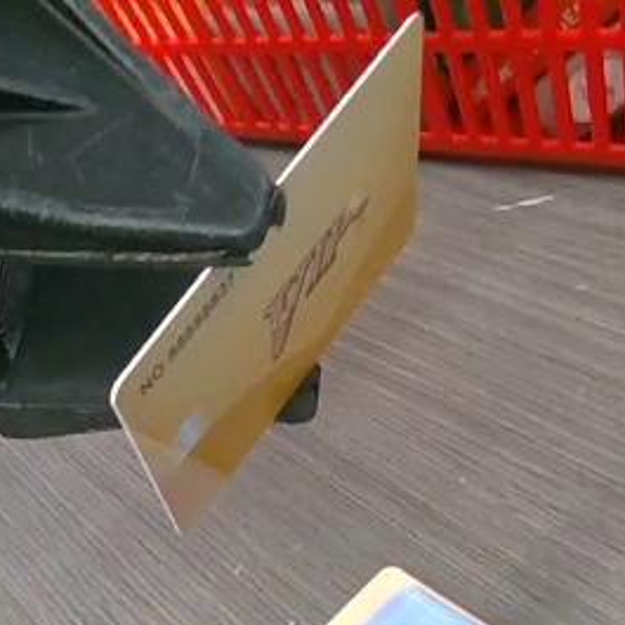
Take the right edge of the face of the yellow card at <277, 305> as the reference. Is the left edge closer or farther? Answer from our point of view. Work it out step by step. Normal (right, down, forward): x=0.83, y=0.38, z=-0.40
Result: closer
